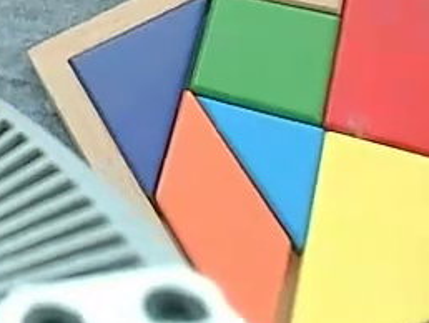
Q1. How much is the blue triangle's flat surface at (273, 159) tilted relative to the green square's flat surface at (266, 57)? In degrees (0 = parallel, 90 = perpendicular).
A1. 1 degree

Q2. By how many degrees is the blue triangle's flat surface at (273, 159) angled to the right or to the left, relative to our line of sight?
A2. 9 degrees to the right

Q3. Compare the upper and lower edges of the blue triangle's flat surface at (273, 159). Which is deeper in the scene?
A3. the upper edge

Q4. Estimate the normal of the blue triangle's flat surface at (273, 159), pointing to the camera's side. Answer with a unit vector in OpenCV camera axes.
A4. (0.08, -0.27, -0.96)

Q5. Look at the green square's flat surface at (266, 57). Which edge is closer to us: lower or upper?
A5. the lower edge

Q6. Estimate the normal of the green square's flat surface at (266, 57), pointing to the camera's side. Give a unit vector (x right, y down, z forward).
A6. (0.09, -0.28, -0.95)

